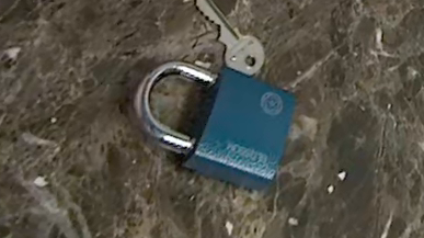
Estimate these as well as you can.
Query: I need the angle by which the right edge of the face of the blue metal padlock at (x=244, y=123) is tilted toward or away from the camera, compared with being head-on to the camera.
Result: 28 degrees away
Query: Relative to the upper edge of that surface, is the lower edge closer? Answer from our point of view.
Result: yes
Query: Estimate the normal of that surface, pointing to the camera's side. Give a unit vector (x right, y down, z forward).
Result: (0.41, -0.36, -0.84)
